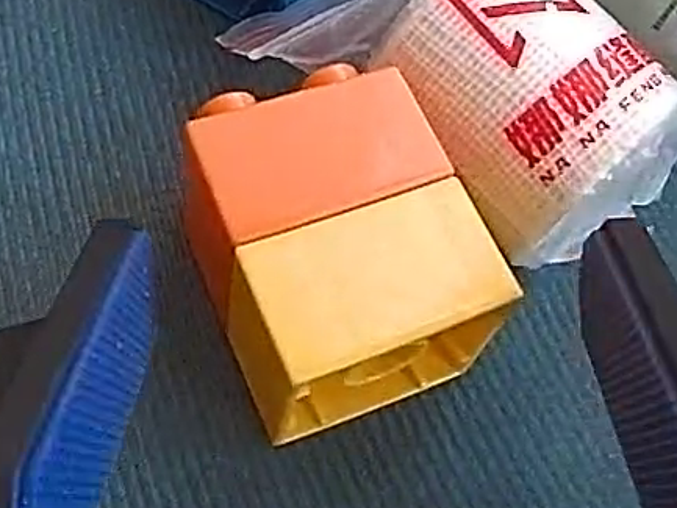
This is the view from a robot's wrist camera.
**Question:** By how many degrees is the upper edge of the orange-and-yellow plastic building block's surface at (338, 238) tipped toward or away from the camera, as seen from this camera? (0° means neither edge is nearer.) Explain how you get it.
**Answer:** Normal (right, down, forward): x=0.12, y=-0.32, z=-0.94
Result: 20 deg away

